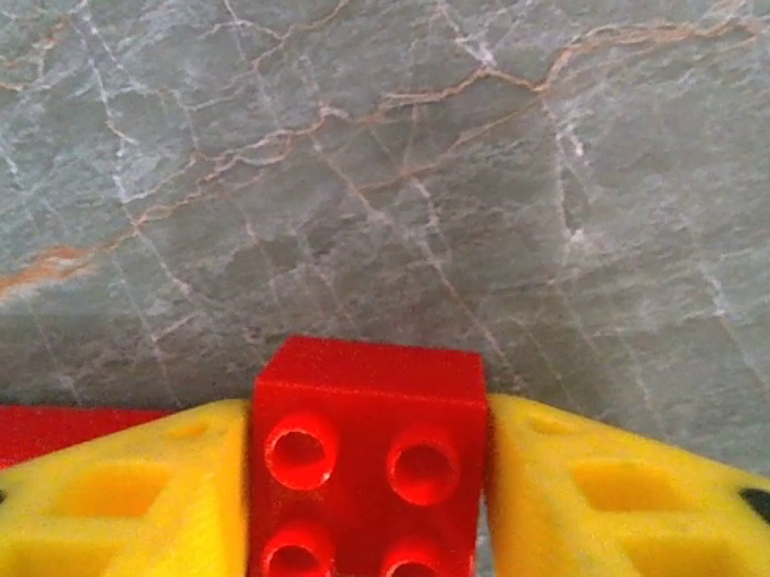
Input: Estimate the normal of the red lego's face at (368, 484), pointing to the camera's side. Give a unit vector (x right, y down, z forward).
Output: x=-0.06, y=0.17, z=-0.98
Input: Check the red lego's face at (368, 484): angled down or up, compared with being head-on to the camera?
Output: down
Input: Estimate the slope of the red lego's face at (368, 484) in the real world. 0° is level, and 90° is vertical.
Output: 5 degrees
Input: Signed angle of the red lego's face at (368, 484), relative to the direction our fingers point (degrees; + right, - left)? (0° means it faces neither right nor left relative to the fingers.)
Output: -6
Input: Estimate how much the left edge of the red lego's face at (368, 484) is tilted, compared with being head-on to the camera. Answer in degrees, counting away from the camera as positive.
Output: 6
